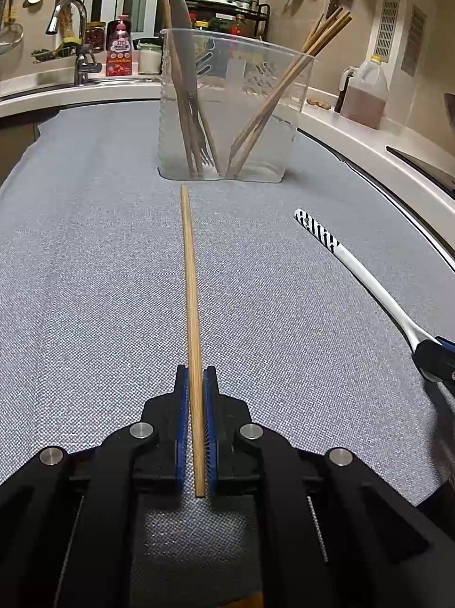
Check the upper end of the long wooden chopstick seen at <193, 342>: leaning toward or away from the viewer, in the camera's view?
Away.

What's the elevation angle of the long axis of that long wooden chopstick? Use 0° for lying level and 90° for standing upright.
1°.

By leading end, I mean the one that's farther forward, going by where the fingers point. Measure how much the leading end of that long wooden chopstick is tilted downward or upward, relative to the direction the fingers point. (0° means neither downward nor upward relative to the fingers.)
32° up.

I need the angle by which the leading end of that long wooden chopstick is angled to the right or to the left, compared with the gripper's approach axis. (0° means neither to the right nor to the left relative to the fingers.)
3° left.

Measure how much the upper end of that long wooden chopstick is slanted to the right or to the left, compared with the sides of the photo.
3° left.

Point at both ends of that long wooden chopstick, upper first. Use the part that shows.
<186, 185> and <202, 496>

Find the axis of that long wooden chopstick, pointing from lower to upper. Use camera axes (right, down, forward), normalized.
[-0.12, -0.74, 0.66]

